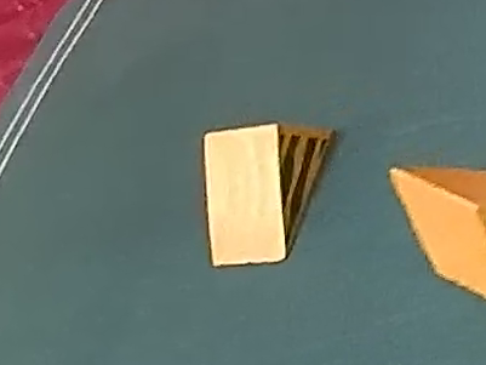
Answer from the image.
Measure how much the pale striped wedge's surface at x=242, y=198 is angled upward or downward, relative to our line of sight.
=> down by 2°
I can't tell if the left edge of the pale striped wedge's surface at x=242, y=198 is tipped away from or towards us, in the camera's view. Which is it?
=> away
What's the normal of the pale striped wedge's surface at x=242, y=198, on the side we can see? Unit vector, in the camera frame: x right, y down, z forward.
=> x=-0.53, y=0.01, z=-0.85
